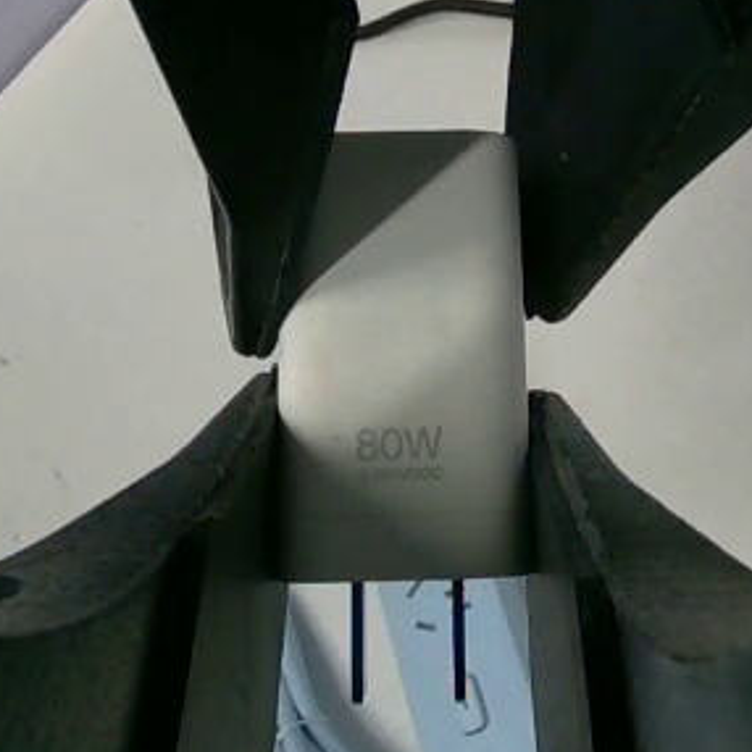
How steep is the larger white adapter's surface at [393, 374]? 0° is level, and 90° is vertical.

28°

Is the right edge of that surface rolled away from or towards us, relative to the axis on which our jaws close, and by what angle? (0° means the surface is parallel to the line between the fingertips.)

1° towards us

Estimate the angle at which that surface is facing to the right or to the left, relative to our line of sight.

5° to the left

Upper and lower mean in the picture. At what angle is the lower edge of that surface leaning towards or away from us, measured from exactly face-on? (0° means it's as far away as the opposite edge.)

7° towards us

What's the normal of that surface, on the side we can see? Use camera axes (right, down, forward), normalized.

[-0.10, -0.11, -0.99]

